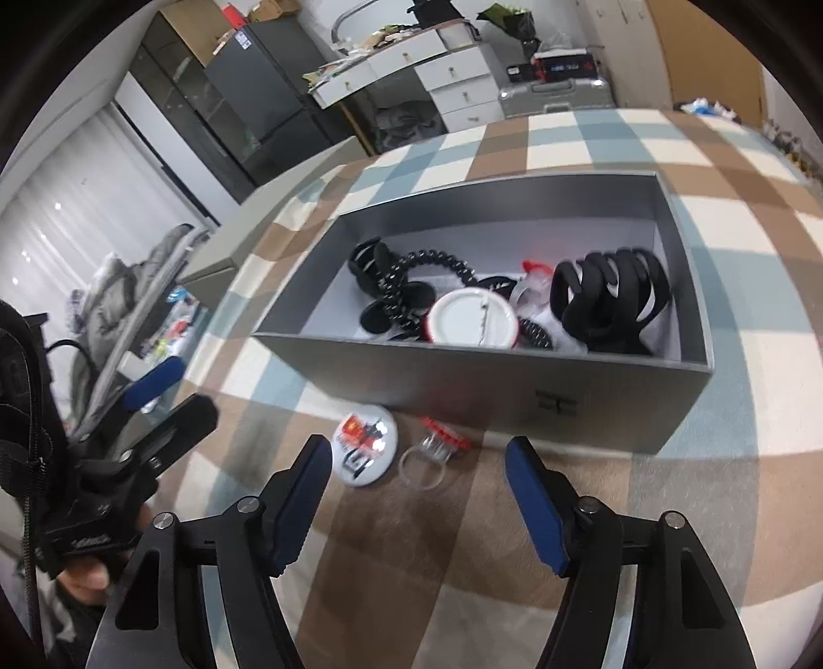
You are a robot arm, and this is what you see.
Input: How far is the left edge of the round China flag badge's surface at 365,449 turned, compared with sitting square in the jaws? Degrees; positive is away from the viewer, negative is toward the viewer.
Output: 31
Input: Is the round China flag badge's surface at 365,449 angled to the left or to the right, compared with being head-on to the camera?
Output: Left.
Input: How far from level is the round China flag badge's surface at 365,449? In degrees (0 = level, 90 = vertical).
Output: 6 degrees.
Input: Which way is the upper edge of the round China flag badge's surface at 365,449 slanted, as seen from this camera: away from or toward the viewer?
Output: Away.
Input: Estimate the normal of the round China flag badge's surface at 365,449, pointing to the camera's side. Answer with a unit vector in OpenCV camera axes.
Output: (-0.52, -0.51, -0.68)
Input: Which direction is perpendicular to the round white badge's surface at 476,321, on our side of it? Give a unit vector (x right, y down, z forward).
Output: (-0.15, -0.54, -0.83)
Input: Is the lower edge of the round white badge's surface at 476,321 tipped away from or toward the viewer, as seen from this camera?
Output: Toward.
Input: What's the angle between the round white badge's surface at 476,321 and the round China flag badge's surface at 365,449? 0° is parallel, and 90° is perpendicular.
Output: 23 degrees.
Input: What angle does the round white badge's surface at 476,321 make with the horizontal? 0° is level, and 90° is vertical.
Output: 19 degrees.
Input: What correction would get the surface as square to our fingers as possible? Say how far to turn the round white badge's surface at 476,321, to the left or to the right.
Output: Turn it 10 degrees right.
